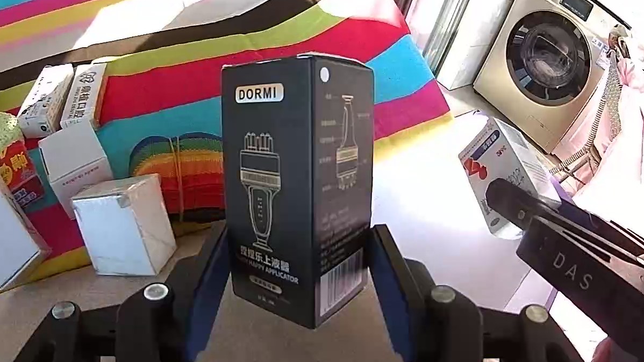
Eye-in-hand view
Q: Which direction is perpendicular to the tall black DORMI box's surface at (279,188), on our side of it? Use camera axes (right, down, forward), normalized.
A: x=-0.50, y=0.17, z=-0.85
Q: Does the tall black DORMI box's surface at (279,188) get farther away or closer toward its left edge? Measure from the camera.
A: Farther away
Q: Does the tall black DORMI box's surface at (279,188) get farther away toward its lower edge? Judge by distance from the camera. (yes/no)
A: Yes
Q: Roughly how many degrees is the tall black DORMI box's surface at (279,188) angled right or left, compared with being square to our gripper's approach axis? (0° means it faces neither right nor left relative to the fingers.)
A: Left by 35 degrees
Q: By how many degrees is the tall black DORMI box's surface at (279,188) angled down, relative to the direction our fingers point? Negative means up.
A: -10
